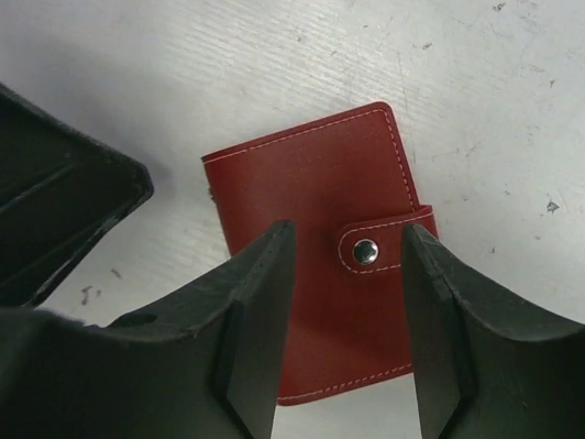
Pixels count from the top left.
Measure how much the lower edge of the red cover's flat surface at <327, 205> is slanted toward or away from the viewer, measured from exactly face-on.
away from the viewer by 8 degrees
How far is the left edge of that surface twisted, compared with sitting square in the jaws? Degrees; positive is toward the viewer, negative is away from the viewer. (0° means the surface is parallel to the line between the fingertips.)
0
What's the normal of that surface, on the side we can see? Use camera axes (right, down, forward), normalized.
x=-0.12, y=0.16, z=-0.98
